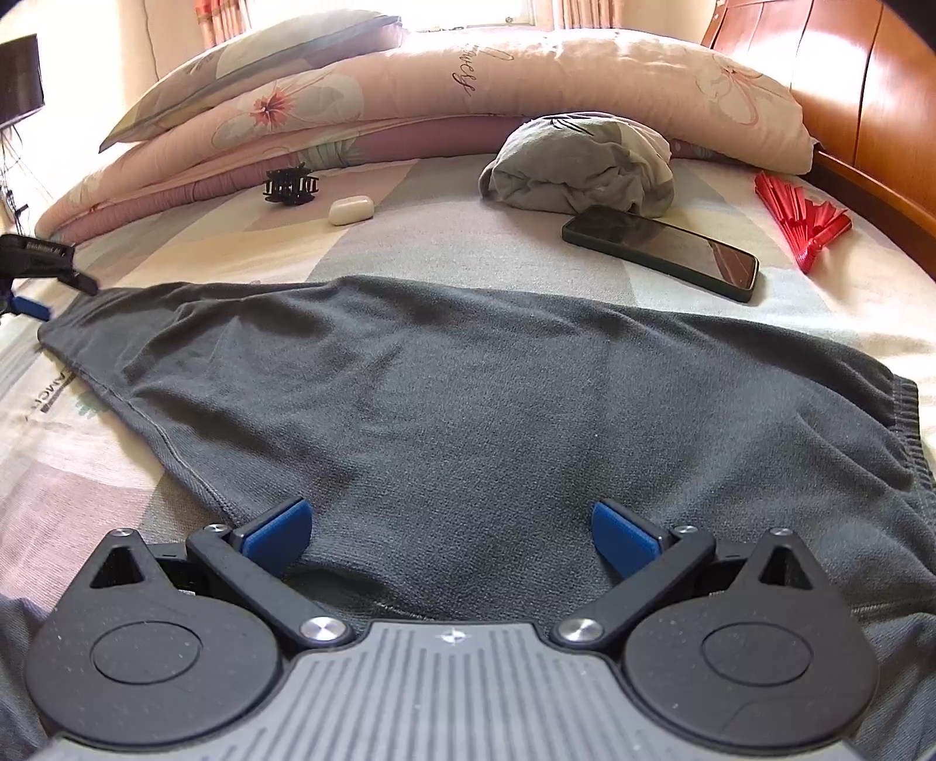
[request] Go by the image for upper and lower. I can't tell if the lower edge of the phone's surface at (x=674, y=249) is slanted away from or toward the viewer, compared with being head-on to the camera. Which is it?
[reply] Toward.
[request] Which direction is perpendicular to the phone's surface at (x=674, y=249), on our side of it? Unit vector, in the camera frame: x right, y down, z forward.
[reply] [-0.07, -0.73, -0.68]
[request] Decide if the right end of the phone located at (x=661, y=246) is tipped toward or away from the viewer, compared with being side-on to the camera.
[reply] Toward.
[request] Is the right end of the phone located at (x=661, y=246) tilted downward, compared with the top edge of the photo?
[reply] Yep.
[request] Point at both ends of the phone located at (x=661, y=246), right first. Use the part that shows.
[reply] (x=755, y=282) and (x=564, y=218)
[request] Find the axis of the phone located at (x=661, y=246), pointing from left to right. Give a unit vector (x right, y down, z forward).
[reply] [0.78, 0.38, -0.50]
